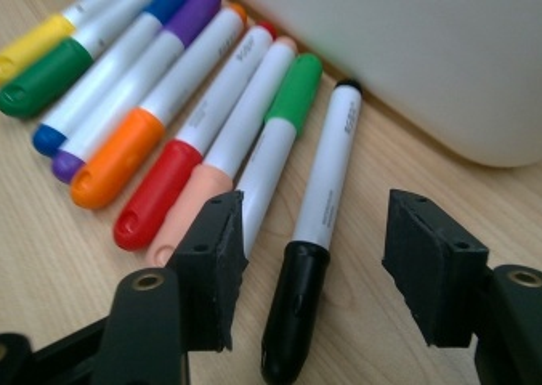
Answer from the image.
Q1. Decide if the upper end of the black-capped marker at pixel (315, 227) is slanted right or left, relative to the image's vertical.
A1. right

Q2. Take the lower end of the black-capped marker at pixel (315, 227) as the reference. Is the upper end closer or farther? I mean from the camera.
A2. farther

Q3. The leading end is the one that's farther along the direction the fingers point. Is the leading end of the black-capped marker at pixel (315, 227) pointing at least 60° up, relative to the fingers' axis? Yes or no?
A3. no

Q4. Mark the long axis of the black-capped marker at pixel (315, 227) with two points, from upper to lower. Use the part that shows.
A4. (351, 80) and (275, 384)

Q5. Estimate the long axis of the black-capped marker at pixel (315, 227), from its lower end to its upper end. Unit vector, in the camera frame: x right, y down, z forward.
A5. x=0.28, y=-0.83, z=0.49

